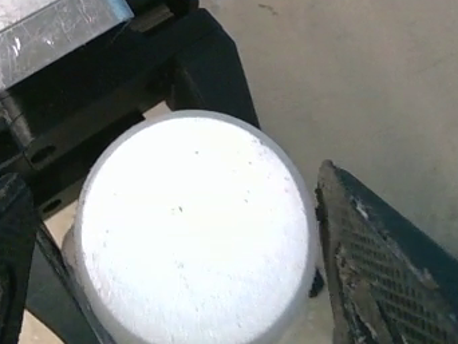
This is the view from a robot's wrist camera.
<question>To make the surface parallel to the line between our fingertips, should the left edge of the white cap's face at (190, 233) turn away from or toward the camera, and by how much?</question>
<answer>0°</answer>
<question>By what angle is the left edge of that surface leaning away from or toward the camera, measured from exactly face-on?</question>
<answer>0°</answer>
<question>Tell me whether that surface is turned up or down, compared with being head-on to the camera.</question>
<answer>up</answer>
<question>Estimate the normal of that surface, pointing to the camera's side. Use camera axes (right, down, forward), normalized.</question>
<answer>(0.07, -0.26, -0.96)</answer>
